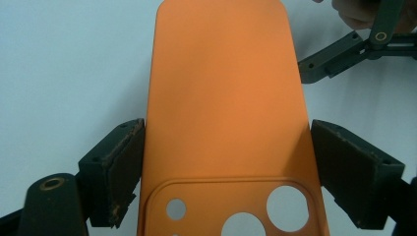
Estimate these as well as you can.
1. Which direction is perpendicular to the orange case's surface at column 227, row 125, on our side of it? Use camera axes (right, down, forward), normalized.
[0.01, -0.38, -0.93]
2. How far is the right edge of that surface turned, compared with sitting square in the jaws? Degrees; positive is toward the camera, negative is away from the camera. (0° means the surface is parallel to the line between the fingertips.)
-1
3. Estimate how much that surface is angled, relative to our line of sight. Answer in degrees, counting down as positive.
-20
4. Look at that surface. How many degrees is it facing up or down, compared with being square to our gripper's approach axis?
40° up
